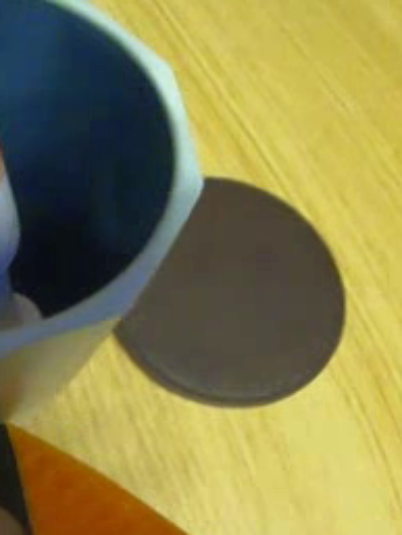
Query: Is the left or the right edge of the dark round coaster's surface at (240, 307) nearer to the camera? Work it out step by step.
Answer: Normal (right, down, forward): x=0.36, y=-0.35, z=-0.87
Result: left
